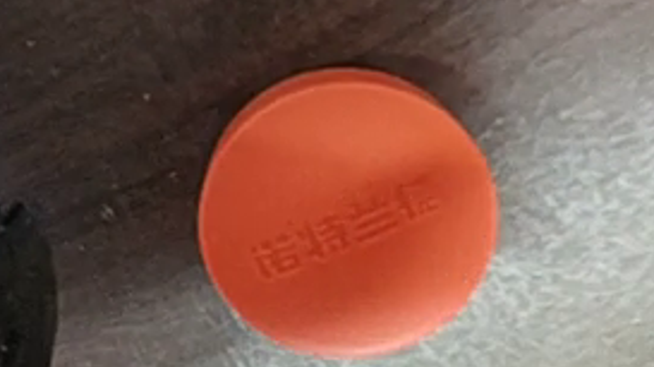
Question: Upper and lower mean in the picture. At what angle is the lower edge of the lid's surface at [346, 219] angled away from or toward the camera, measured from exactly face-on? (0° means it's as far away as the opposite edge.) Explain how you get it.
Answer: Normal (right, down, forward): (0.04, 0.25, -0.97)
Result: 17° away from the camera

